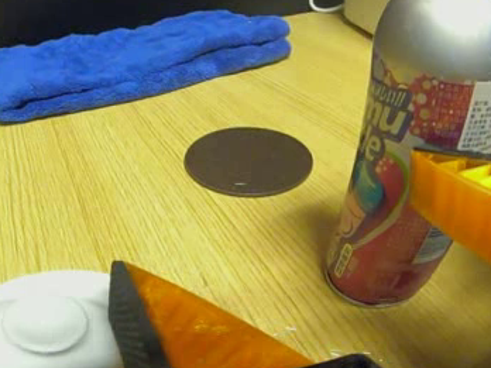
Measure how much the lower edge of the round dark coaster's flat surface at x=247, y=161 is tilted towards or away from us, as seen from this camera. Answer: Towards by 57 degrees.
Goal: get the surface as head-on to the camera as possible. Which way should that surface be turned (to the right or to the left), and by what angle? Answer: Turn it left by 1 degree.
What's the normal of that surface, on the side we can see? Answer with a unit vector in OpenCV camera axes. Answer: x=0.02, y=-0.81, z=-0.59
